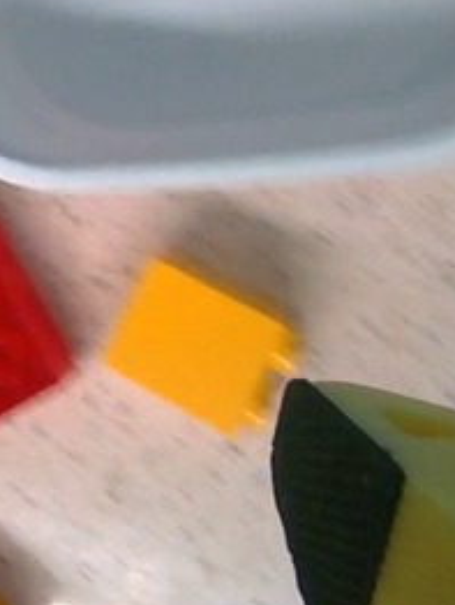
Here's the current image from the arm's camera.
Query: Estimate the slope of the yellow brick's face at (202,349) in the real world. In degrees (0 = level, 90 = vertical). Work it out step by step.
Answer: Normal (right, down, forward): x=-0.10, y=0.13, z=-0.99
Up: x=-0.09, y=0.14, z=-0.99
Result: 1°
